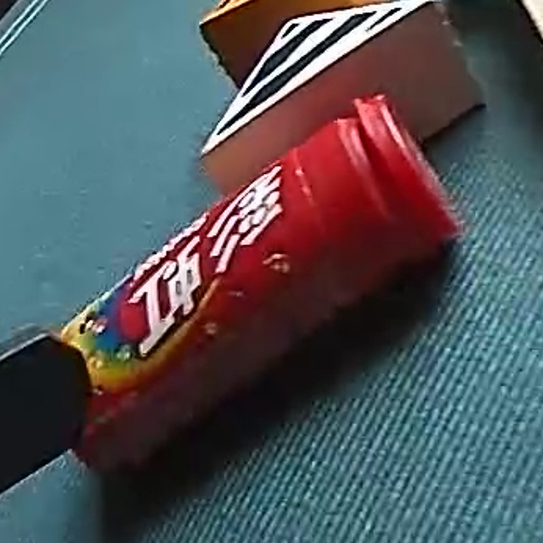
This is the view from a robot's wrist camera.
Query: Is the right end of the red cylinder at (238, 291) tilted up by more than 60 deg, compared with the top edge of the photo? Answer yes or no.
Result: no
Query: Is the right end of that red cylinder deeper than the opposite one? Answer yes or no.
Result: no
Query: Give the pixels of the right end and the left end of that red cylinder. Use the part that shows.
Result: (423, 156) and (63, 434)
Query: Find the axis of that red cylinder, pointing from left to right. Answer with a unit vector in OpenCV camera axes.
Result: [0.80, -0.56, -0.24]
